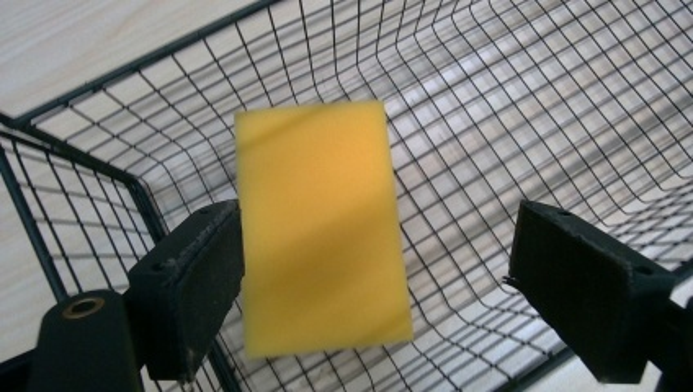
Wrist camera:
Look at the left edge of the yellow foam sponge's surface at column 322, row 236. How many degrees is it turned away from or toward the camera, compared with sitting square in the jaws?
0 degrees

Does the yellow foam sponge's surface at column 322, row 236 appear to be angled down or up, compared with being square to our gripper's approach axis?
Up

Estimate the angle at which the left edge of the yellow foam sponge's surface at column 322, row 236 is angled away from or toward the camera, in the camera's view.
3 degrees away from the camera

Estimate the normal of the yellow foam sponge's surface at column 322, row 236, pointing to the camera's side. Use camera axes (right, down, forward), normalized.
[0.01, -0.20, -0.98]

